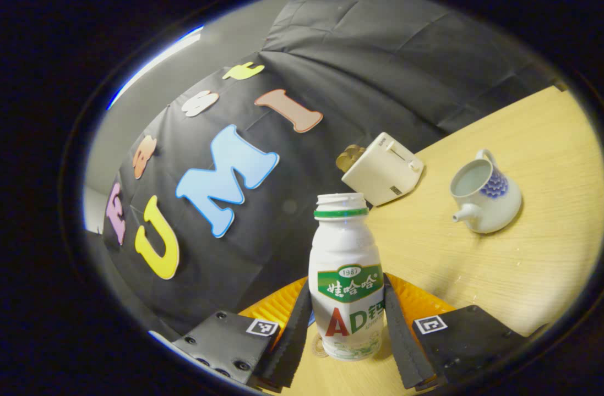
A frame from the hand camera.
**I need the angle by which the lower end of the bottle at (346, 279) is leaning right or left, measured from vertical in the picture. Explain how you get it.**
Ends: lower (351, 360); upper (342, 193)
Result: right by 3°

